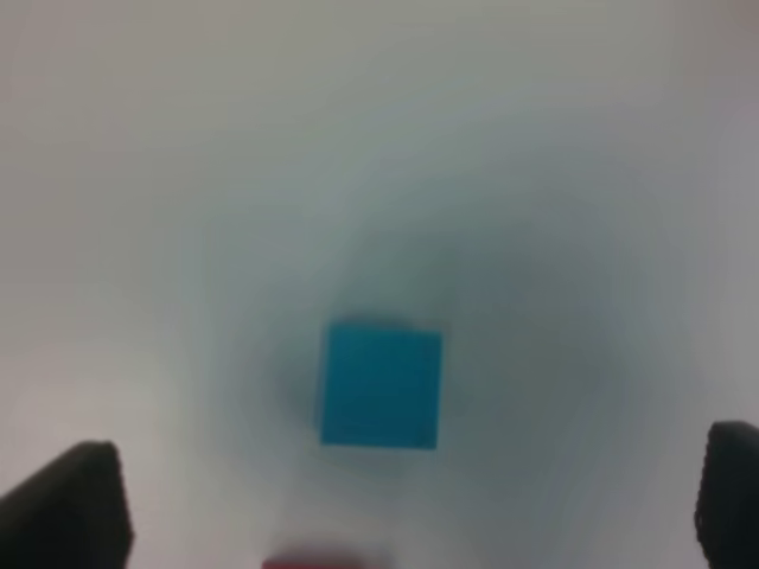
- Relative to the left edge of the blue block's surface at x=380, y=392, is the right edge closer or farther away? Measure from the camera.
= farther away
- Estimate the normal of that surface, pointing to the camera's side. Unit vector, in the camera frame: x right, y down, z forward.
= x=0.14, y=-0.19, z=-0.97
